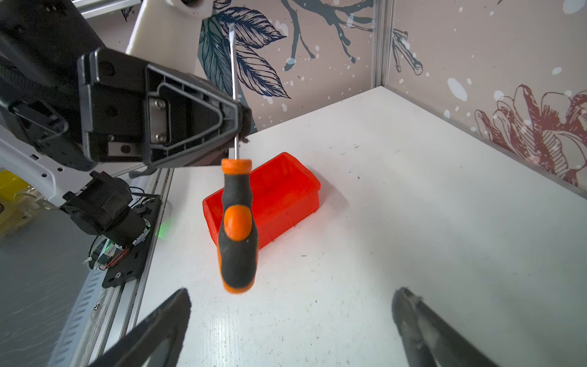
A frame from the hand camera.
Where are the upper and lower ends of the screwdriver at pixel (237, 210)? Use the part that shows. (237, 135) and (238, 293)
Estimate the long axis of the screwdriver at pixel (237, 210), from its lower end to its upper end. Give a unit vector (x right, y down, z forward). (-0.02, -1.00, 0.04)
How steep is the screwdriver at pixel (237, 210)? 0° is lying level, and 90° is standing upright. 42°
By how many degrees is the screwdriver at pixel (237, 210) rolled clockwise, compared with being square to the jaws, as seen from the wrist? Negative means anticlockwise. -1
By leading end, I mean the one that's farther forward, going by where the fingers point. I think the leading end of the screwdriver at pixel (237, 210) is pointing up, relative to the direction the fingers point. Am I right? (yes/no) Yes
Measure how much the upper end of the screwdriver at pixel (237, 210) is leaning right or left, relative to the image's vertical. Left by 1°
